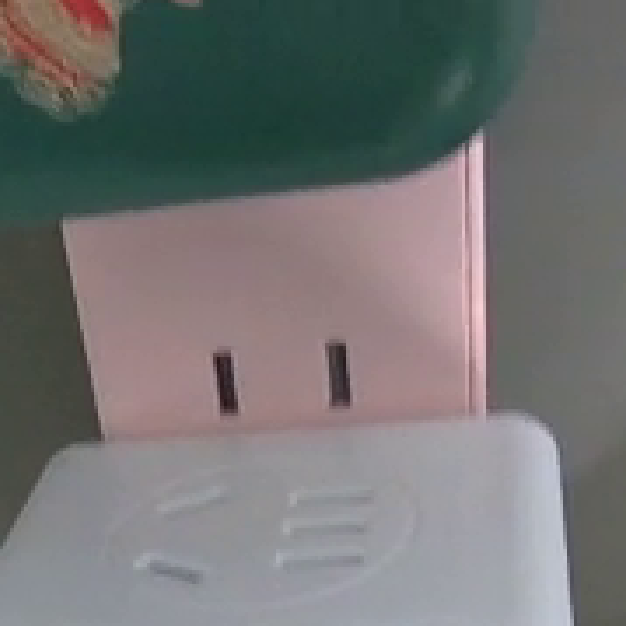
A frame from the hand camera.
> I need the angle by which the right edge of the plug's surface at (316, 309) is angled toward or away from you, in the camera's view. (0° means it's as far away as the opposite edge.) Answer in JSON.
{"direction": "toward", "degrees": 1}
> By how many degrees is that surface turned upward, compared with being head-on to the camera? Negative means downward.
-21
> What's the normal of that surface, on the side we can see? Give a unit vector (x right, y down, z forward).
x=-0.02, y=0.36, z=-0.93
